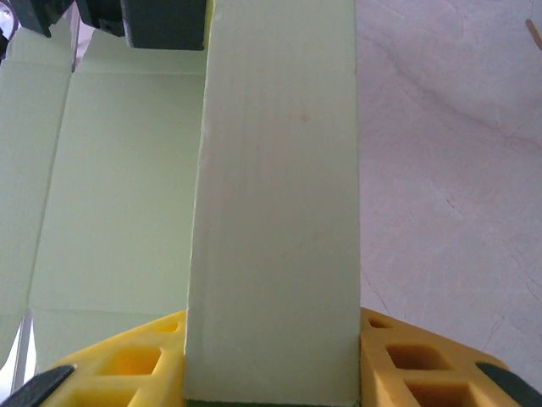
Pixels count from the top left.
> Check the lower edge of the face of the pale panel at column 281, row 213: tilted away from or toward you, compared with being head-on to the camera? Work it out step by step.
Normal (right, down, forward): (0.08, -0.21, -0.97)
Result: Toward me.
